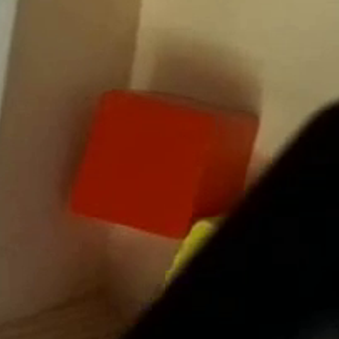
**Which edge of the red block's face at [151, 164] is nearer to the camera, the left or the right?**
right

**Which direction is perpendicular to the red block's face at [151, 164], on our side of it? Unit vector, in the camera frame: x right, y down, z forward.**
x=-0.29, y=0.00, z=-0.96

